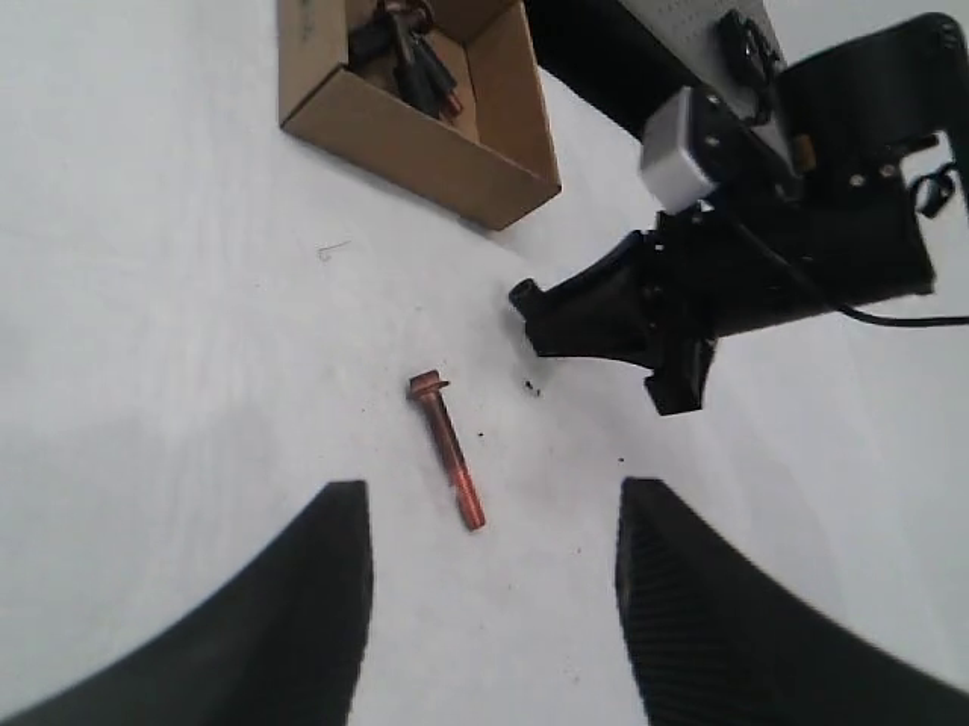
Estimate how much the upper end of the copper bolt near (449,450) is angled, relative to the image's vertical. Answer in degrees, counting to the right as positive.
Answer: -20
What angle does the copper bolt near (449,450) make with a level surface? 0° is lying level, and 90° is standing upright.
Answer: 2 deg.
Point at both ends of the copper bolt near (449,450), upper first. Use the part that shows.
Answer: (421,374) and (478,529)
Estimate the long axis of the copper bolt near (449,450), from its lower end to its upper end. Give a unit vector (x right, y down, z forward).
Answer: [-0.36, -0.93, 0.09]
